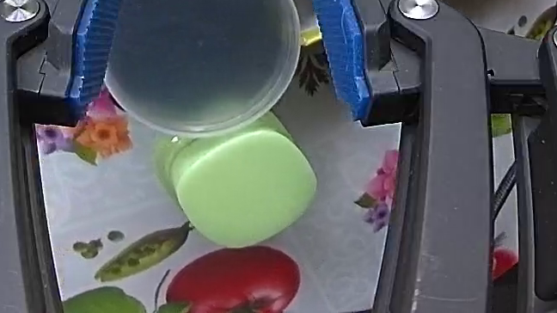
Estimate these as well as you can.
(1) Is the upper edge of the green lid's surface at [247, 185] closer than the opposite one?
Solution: yes
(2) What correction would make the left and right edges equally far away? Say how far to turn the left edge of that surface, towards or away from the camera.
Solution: turn it away from the camera by 17 degrees
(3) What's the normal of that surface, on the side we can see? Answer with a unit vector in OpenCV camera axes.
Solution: (0.33, 0.35, -0.88)
